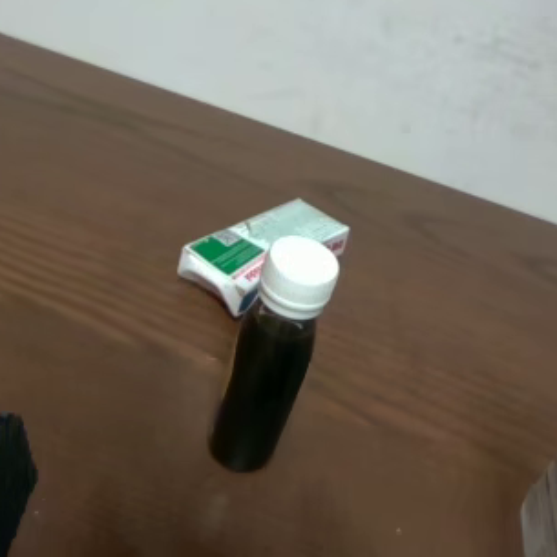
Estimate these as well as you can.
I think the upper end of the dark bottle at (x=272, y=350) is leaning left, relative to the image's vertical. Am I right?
no
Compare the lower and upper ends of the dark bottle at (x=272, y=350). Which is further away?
lower
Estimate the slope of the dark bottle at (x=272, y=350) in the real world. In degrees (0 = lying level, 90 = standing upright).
82 degrees
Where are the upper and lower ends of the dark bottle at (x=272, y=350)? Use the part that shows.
(x=309, y=239) and (x=233, y=470)
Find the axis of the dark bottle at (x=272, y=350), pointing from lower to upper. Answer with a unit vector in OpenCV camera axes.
(0.26, -0.84, -0.48)
